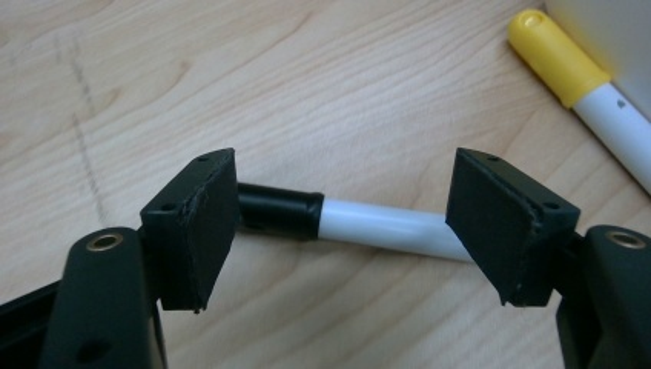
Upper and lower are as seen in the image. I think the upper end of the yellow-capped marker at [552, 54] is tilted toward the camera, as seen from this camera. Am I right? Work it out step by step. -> Ends: upper [515, 17]; lower [591, 94]
Axis, lower to upper (right, down, forward): x=-0.44, y=-0.83, z=0.35
Result: No
